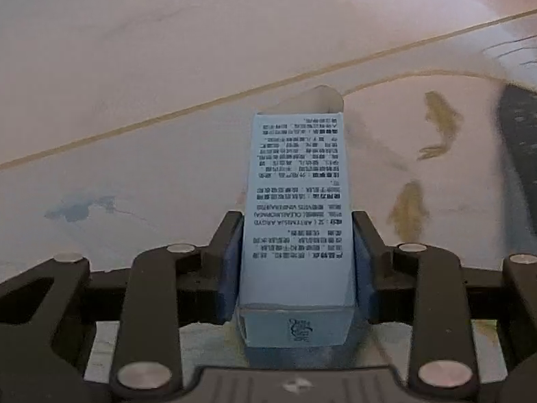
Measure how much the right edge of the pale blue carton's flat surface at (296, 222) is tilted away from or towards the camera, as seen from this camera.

3 degrees towards the camera.

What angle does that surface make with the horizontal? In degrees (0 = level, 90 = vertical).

5 degrees.

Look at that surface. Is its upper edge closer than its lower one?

No.

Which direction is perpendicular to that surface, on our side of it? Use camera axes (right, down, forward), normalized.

(-0.09, -0.49, -0.87)

